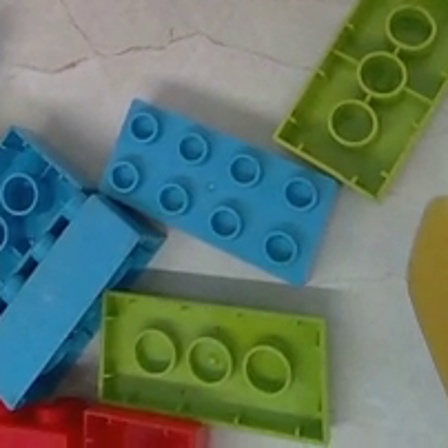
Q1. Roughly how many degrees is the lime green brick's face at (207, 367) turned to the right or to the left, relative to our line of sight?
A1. 11° to the left

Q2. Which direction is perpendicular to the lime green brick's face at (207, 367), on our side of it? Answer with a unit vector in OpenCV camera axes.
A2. (-0.17, -0.01, -0.99)

